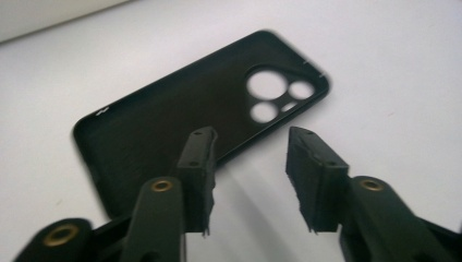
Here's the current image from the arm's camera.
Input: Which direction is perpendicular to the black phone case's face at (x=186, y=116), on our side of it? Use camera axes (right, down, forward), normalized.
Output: x=0.03, y=-0.49, z=-0.87
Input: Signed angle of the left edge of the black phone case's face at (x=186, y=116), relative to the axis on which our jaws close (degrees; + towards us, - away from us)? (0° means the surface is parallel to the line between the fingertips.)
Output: 1
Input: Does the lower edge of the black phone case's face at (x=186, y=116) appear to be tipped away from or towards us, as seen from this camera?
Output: towards
